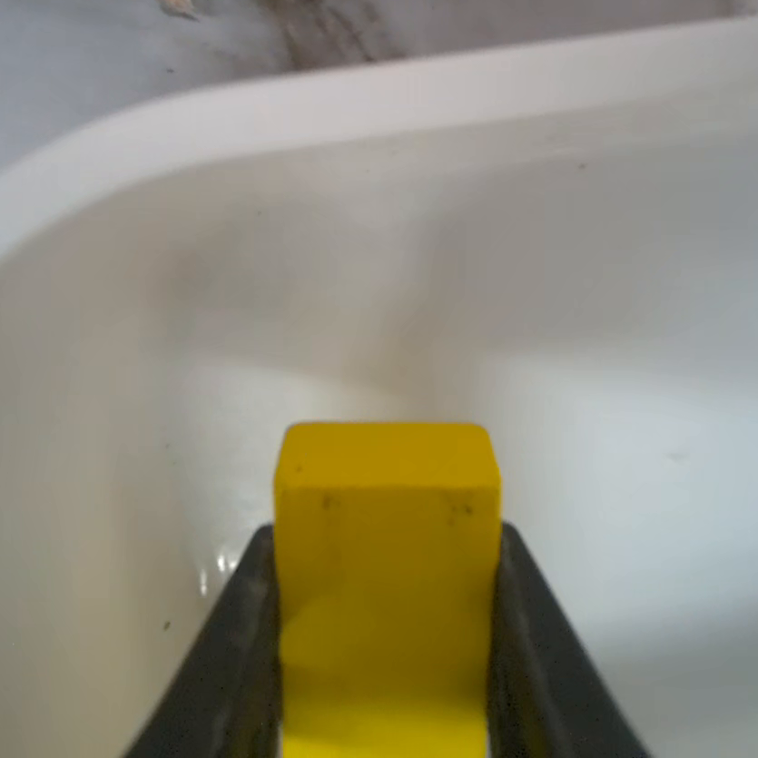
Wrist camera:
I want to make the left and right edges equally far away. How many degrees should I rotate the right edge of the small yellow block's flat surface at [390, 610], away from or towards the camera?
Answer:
turn it towards the camera by 2°
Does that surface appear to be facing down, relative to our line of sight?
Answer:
yes
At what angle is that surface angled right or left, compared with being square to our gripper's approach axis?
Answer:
right by 2°
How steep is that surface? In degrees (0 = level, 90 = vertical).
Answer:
5°
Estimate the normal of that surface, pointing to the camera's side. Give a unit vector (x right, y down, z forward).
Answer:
x=0.01, y=0.36, z=-0.93
